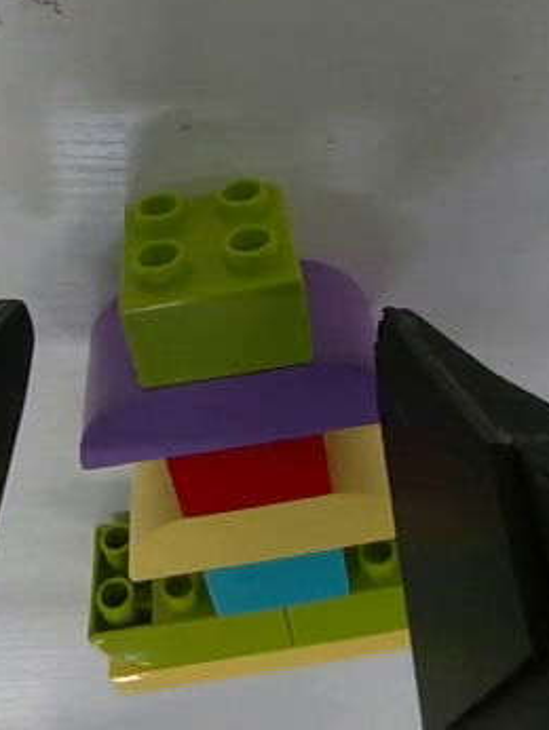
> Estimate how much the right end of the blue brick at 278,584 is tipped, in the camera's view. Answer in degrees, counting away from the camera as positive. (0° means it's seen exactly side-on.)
-6
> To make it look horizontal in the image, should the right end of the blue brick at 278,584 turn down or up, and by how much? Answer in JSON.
{"turn": "down", "degrees": 11}
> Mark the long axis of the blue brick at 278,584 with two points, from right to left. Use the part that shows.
346,570 and 209,597
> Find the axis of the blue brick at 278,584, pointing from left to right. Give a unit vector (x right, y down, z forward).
[0.97, -0.22, -0.06]
